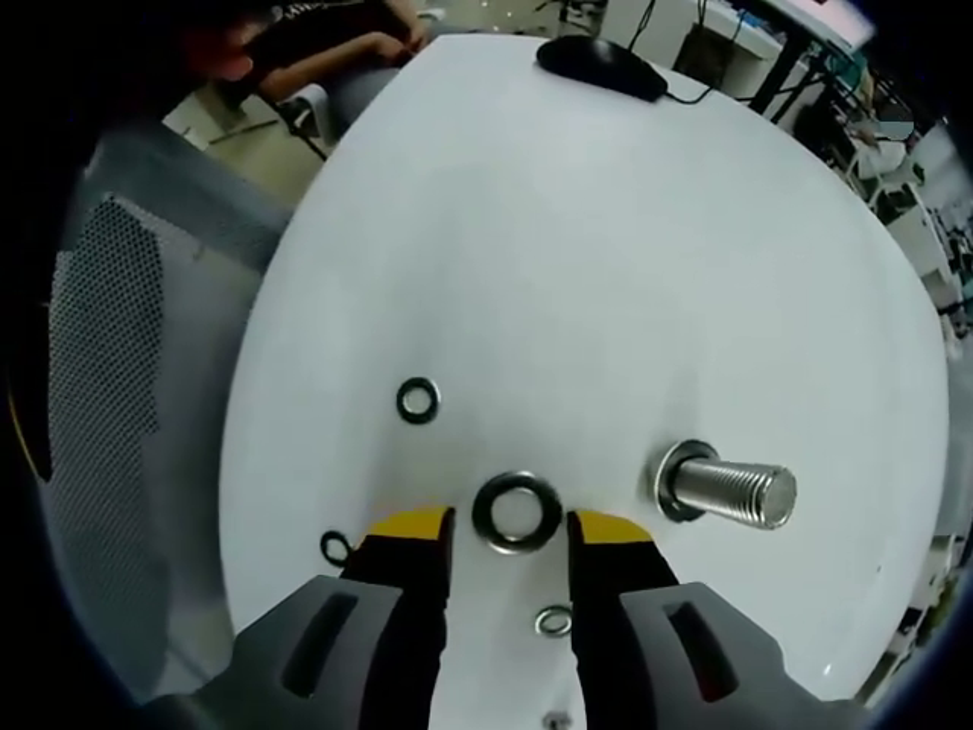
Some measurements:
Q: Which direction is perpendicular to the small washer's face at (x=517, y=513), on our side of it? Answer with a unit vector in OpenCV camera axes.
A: x=-0.05, y=-0.19, z=-0.98
